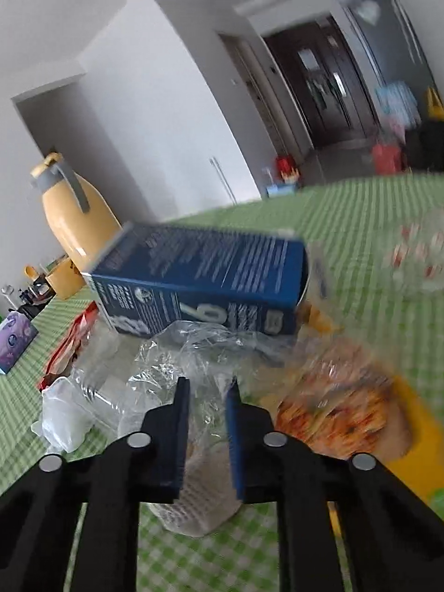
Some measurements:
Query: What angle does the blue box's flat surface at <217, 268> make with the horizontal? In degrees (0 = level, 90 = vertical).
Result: 25 deg
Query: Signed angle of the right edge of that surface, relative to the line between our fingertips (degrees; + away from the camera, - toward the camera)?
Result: -5
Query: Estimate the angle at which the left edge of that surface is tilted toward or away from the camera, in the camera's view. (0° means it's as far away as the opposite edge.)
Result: 4 deg away
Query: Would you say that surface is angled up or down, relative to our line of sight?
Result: up
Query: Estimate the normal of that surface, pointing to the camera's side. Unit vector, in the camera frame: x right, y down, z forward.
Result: [-0.04, -0.67, -0.74]
